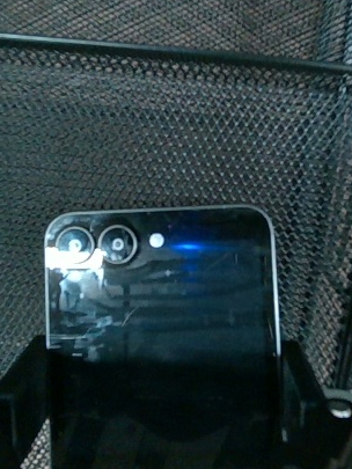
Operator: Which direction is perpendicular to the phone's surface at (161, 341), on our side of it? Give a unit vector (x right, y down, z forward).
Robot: (-0.07, -0.04, -1.00)
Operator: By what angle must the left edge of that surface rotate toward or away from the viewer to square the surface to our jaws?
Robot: Turn it toward the viewer by 1 degree.
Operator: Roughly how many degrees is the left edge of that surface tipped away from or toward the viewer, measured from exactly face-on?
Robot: Away by 6 degrees.
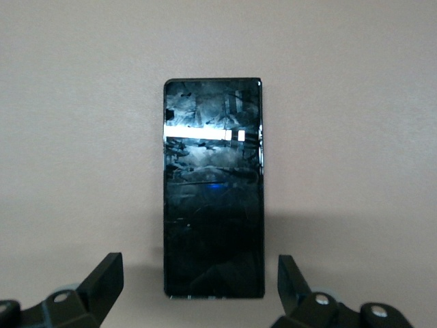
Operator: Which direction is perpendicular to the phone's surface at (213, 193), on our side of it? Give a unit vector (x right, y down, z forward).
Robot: (-0.01, -0.03, -1.00)
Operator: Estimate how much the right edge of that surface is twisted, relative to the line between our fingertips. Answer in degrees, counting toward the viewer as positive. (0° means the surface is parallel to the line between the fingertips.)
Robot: 1
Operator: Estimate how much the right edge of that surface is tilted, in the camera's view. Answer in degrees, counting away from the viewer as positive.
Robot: -2
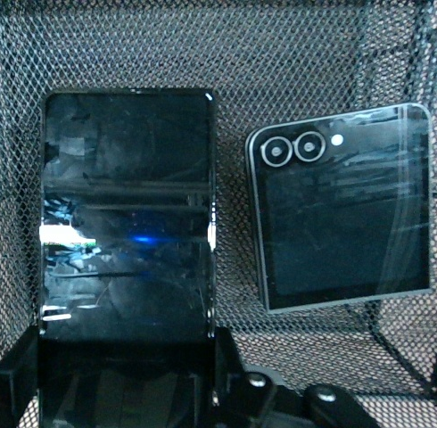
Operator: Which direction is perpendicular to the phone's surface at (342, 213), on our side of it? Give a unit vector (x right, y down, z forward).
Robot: (0.13, 0.19, -0.97)
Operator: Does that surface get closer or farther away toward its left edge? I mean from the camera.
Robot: Closer.
